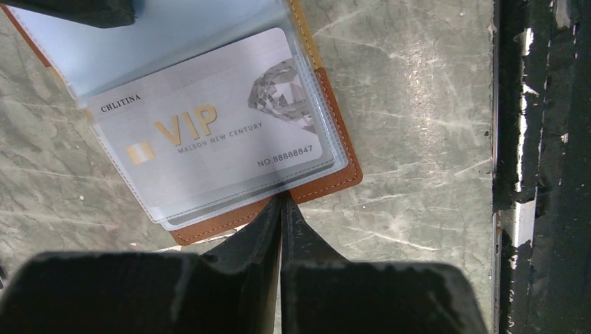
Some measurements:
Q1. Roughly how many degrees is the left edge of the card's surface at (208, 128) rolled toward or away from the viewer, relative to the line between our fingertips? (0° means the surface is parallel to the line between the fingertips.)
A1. 0 degrees.

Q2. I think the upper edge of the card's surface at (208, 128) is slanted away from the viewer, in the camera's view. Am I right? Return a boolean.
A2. False

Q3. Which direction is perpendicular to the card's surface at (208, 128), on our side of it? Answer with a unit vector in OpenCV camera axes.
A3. [0.00, 0.40, -0.92]

